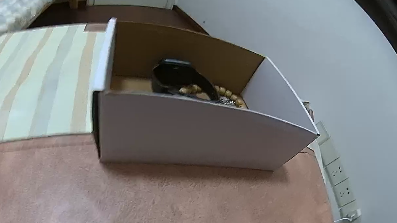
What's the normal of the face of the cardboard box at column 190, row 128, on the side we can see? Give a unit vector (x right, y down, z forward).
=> x=0.21, y=0.72, z=-0.66
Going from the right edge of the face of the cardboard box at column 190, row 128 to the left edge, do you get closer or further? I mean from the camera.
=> closer
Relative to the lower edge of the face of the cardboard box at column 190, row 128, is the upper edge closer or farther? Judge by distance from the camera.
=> closer
